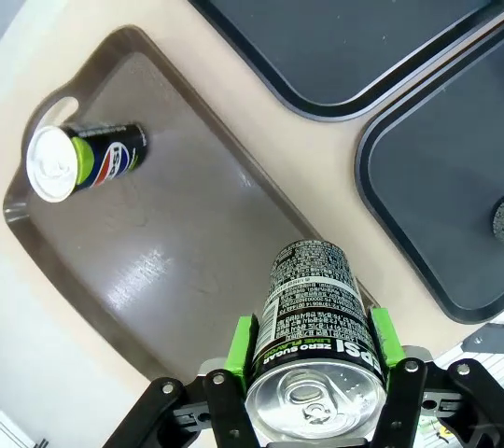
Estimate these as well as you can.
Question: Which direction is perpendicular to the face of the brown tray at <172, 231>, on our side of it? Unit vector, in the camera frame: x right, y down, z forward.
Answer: [-0.16, 0.33, -0.93]

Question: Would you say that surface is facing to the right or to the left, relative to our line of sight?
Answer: Left

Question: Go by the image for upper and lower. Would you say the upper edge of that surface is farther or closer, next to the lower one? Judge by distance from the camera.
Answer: Closer

